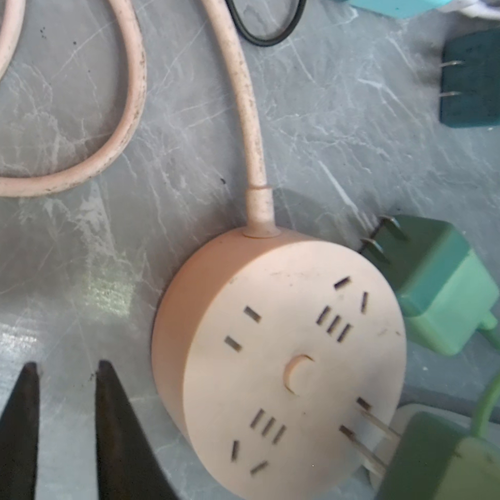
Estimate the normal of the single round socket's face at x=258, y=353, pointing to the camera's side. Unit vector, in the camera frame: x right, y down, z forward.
x=0.60, y=0.23, z=-0.77
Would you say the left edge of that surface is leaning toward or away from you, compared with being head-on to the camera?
toward
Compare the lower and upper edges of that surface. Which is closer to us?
upper
